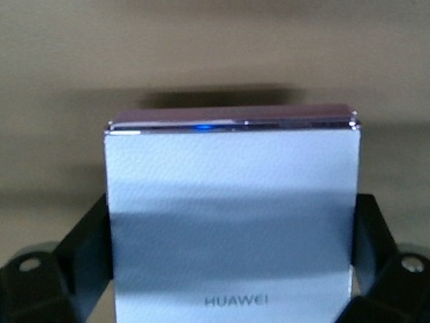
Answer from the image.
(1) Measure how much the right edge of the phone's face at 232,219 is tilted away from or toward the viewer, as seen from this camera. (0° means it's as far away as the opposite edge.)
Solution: 0°
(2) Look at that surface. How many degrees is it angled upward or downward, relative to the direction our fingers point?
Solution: downward by 3°
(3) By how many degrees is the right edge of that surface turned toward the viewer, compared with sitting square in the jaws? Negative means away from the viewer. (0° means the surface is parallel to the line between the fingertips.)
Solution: -3
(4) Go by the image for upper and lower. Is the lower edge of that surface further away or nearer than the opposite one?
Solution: further away
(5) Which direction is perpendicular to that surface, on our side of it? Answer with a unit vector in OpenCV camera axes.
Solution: x=-0.05, y=0.41, z=-0.91
